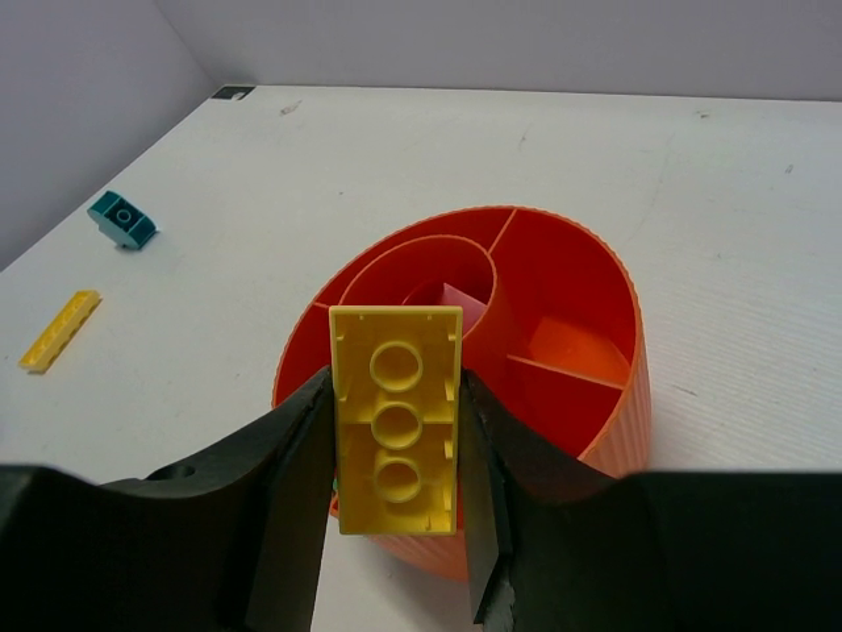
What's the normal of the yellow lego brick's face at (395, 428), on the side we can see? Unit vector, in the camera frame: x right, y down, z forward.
(0.02, 0.09, -1.00)
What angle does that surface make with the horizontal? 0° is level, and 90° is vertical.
51 deg.
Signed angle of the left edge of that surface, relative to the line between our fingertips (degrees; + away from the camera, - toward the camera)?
-2
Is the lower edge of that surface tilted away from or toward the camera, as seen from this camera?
Away.
